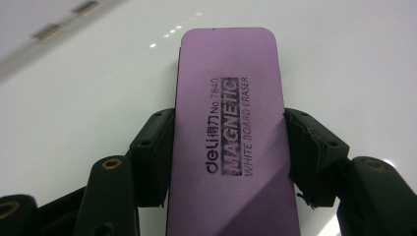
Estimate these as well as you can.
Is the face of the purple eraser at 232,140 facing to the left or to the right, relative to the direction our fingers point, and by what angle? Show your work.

Normal (right, down, forward): x=-0.04, y=-0.35, z=-0.93
Fingers: x=0.00, y=-0.30, z=0.95
Result: 3 degrees to the left

